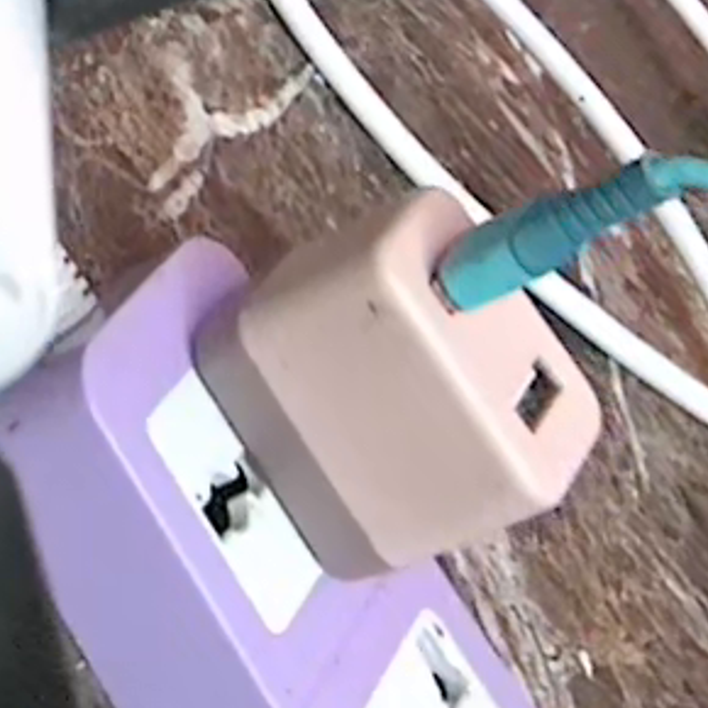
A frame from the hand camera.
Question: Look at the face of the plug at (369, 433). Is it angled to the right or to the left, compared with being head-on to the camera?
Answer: left

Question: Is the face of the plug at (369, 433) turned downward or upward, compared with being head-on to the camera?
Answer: down

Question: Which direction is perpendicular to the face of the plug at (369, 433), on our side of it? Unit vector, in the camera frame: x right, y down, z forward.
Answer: x=-0.47, y=0.51, z=-0.72

